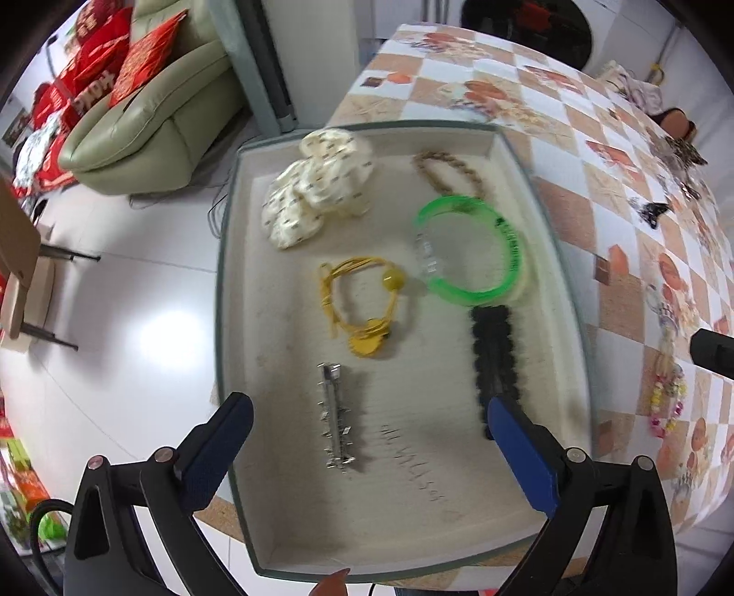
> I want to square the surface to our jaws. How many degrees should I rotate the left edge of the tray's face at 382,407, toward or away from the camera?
Turn it 2° toward the camera.
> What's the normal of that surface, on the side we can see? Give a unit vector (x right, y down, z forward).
[-0.04, -0.31, -0.95]
